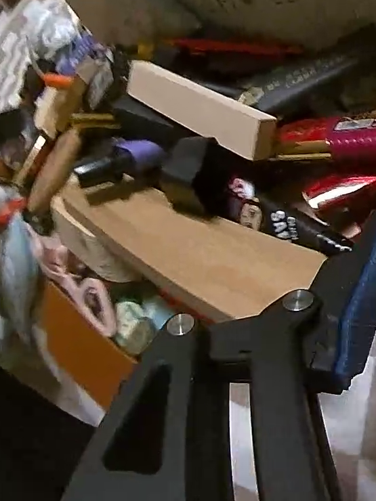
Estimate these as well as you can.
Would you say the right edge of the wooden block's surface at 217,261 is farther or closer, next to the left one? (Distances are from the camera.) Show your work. Normal (right, down, forward): [-0.23, -0.83, -0.51]
Result: Closer.
